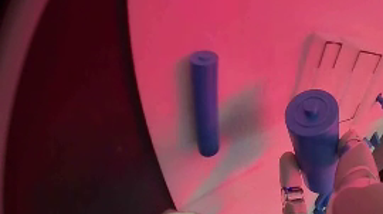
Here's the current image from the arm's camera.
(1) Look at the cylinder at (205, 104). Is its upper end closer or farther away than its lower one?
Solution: Closer
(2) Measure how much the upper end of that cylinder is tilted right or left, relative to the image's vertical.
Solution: Left by 3°
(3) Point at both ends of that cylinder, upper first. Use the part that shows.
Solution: (204, 50) and (209, 156)
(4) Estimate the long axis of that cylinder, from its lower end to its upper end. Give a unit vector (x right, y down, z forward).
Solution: x=-0.12, y=-0.83, z=-0.54
